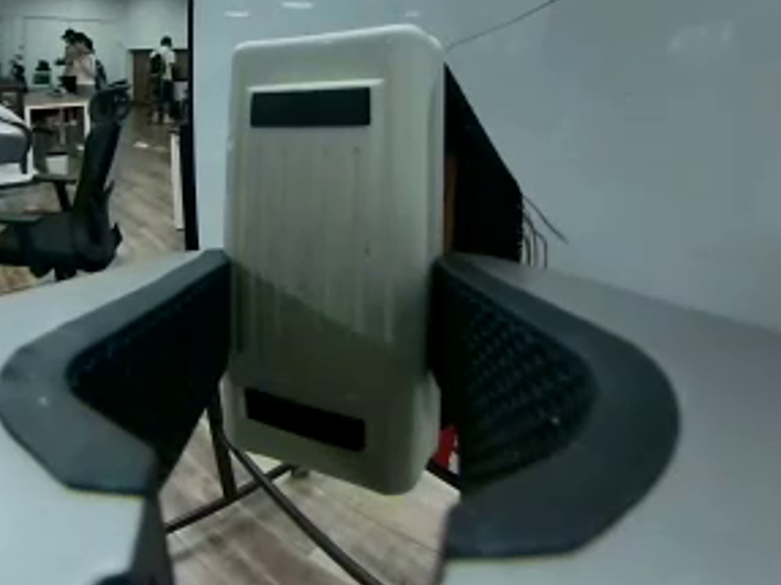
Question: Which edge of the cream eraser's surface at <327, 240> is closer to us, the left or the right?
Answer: Right.

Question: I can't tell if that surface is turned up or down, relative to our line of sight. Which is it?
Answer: Down.

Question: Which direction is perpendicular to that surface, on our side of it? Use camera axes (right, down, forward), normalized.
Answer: x=-0.26, y=0.31, z=-0.91

